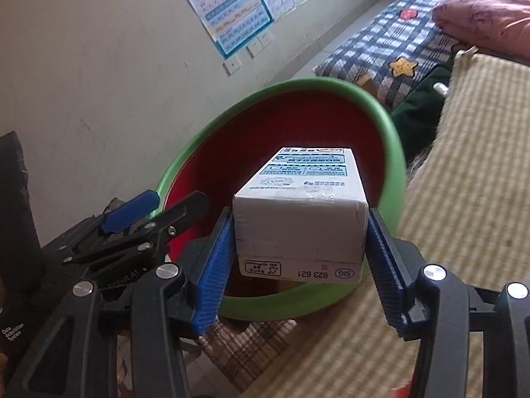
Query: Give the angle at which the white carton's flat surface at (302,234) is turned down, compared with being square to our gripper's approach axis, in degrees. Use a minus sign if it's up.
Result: -9
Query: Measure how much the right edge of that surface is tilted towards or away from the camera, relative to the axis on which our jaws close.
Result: Towards the camera by 8 degrees.
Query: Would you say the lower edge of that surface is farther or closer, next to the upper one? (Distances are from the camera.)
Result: Farther.
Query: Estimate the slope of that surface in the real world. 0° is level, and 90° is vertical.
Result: 48 degrees.
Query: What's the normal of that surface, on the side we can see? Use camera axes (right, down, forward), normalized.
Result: [-0.24, 0.28, -0.93]
